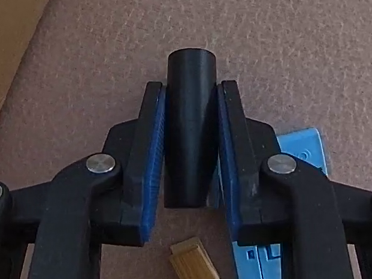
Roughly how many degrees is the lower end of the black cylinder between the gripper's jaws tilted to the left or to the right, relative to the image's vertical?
left by 2 degrees
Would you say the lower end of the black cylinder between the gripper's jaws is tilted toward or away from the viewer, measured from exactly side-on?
toward
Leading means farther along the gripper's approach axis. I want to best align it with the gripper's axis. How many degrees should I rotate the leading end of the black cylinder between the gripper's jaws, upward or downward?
turn it down by 41 degrees
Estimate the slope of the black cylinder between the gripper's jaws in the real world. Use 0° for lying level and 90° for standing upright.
12 degrees
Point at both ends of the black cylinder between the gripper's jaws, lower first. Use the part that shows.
x=187, y=208 and x=193, y=48
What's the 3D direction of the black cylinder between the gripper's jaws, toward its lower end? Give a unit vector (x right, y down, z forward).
[-0.04, 0.98, -0.22]
